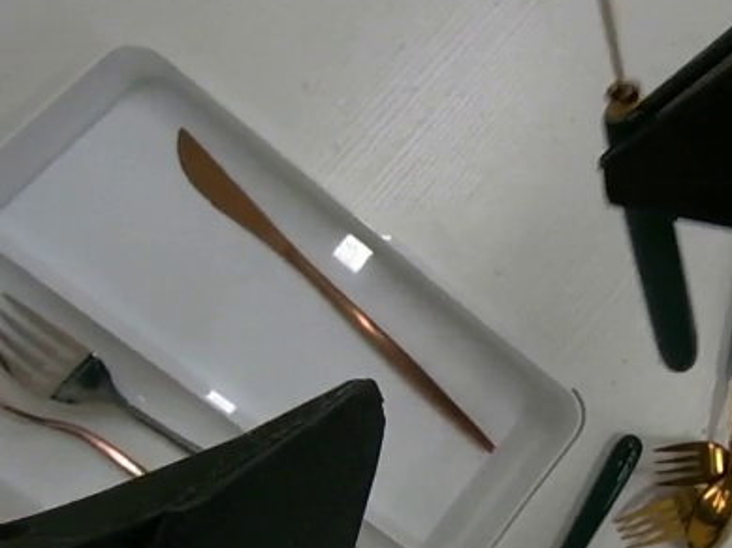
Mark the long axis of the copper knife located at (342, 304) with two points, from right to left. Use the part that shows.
(493, 449) and (170, 137)
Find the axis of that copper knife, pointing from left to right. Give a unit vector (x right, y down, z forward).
x=0.70, y=0.71, z=-0.08
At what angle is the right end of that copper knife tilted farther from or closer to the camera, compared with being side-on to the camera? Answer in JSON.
{"direction": "closer", "degrees": 5}
